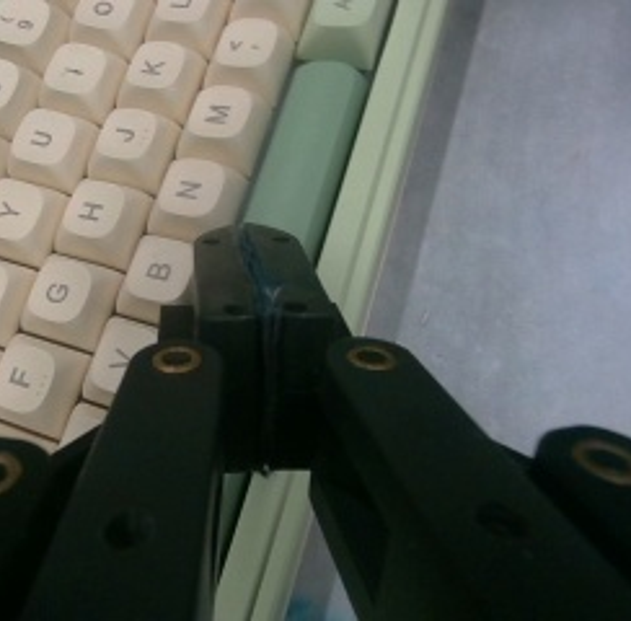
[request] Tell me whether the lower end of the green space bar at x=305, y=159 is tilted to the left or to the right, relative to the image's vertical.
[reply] Left.
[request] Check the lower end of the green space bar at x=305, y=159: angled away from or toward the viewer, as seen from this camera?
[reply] Toward.
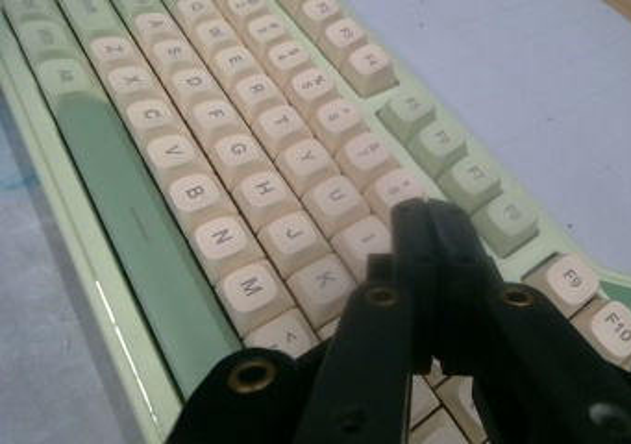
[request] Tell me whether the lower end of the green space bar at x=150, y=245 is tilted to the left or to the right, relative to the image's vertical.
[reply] Right.
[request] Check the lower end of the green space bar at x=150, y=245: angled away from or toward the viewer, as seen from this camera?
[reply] Toward.
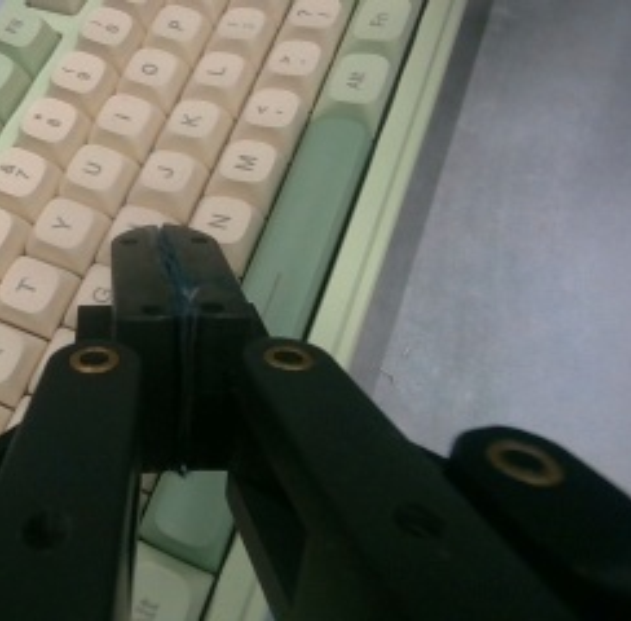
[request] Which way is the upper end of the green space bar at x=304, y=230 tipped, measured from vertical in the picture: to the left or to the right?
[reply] Right.
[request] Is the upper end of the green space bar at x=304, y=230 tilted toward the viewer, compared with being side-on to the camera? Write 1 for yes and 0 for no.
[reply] 0
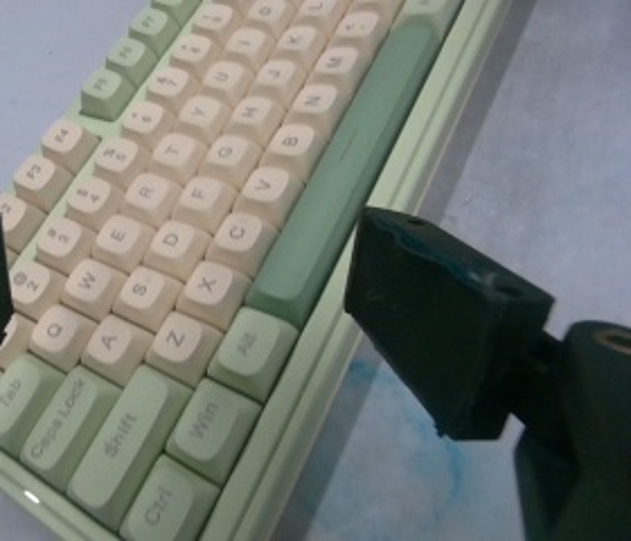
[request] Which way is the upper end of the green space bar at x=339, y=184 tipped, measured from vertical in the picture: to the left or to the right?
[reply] Right.
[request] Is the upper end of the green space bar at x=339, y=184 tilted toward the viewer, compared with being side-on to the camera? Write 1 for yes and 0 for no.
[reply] 0
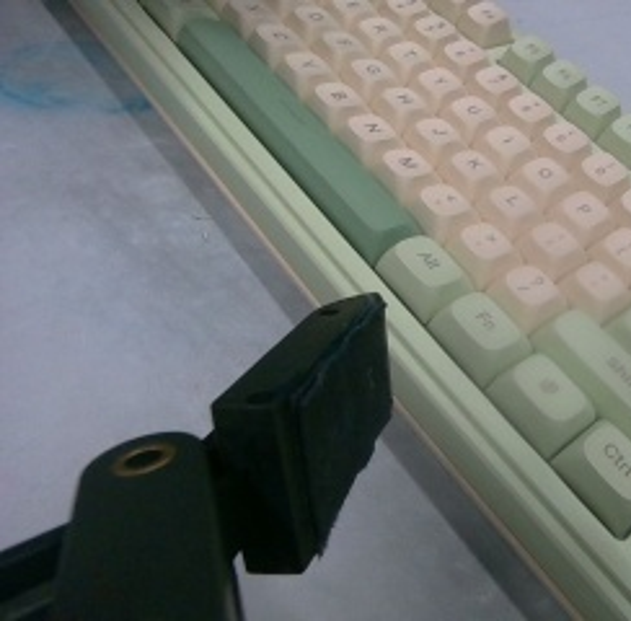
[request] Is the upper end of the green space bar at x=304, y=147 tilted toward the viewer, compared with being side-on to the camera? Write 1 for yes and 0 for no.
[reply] 0
